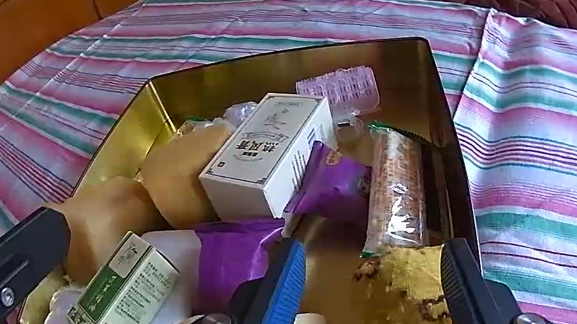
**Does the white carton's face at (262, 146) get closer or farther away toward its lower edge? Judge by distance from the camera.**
closer

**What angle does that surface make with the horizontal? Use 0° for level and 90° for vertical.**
5 degrees

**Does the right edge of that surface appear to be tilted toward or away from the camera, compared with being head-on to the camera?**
toward the camera

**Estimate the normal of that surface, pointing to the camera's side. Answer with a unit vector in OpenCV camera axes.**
[-0.25, -0.74, -0.62]

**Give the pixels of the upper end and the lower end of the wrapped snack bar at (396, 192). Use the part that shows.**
(396, 127) and (395, 257)

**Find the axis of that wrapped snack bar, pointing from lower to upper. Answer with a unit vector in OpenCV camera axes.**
[0.20, -0.72, 0.67]

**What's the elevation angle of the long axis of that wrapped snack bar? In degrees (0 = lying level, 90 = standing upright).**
1 degree

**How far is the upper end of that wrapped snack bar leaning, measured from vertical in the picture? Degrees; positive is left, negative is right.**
0

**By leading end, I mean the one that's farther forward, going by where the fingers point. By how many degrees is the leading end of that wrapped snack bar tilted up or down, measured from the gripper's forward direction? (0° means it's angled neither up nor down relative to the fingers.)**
28 degrees up

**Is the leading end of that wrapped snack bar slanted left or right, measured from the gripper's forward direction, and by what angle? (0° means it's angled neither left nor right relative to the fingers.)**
3 degrees right

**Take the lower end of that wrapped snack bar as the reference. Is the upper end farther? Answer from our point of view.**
yes

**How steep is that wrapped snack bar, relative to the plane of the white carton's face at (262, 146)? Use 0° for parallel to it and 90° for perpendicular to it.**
4 degrees

